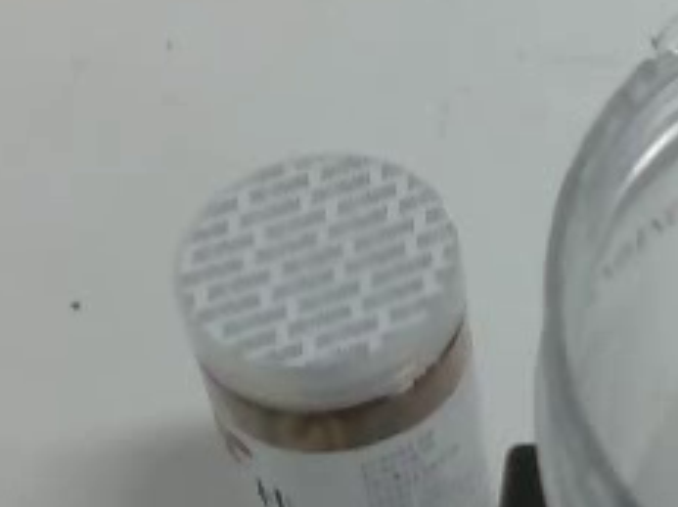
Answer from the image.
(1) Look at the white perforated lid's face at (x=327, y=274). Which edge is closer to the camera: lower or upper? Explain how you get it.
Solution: Normal (right, down, forward): [-0.13, -0.64, -0.75]
Result: lower
